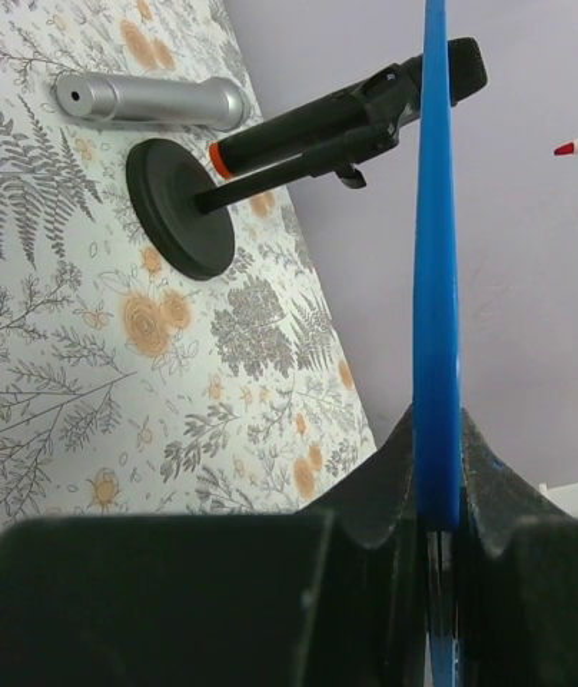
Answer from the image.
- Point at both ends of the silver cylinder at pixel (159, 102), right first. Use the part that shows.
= (249, 108) and (56, 95)
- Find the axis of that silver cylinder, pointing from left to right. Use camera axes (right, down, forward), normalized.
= (0.36, -0.36, 0.86)
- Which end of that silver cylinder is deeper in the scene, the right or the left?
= Right.
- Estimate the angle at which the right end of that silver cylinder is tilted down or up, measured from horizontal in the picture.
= 4 degrees down.
